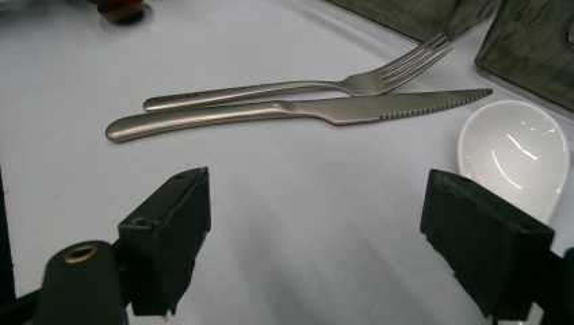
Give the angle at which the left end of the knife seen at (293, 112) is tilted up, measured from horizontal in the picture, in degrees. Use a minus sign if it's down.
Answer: -3
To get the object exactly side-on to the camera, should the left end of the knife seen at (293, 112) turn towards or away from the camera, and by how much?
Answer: Turn it 5 degrees towards the camera
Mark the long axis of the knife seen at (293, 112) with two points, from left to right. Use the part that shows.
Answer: (104, 124) and (491, 100)
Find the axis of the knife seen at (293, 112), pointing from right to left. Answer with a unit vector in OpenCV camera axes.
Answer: [-1.00, 0.05, 0.09]
